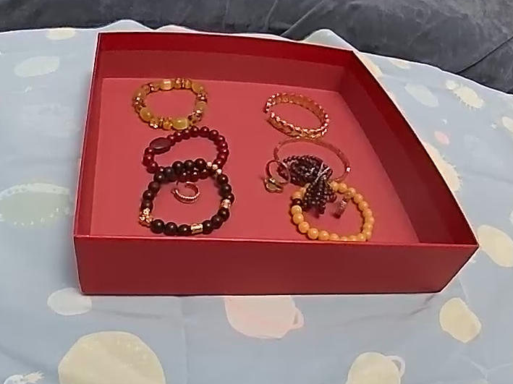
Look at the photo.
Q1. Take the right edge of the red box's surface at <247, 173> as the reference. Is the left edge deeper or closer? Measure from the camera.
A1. closer

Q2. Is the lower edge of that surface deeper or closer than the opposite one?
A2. closer

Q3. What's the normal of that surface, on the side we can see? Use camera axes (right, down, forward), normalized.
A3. x=0.21, y=-0.71, z=-0.67

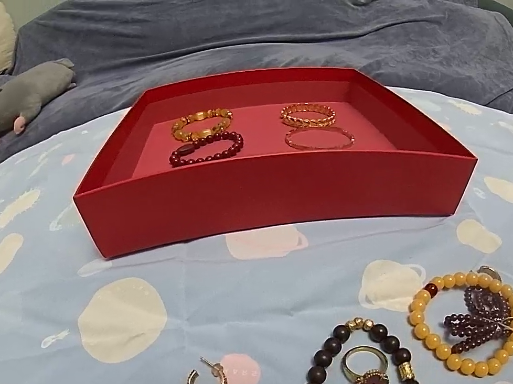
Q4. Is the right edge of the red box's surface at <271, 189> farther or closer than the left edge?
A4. farther

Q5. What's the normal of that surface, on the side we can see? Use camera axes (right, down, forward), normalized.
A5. x=0.12, y=0.54, z=-0.83

